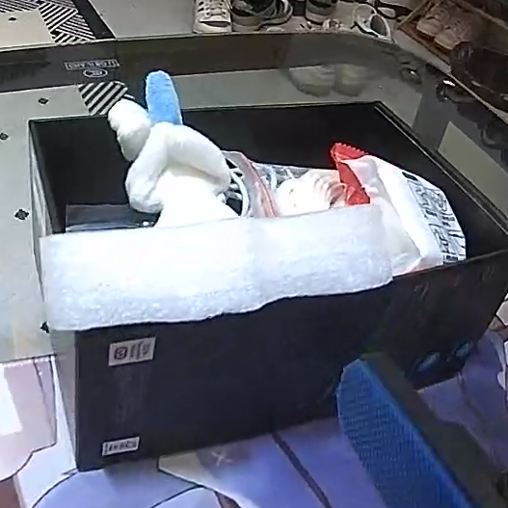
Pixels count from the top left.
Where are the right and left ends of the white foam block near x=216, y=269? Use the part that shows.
x=387, y=238 and x=43, y=293

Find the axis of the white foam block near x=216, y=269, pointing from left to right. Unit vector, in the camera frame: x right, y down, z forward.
[0.89, -0.14, 0.43]

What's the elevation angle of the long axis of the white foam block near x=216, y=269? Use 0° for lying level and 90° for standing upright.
0 degrees

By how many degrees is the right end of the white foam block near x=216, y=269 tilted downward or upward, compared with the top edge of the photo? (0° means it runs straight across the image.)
9 degrees up

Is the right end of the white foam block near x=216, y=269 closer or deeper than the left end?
Deeper

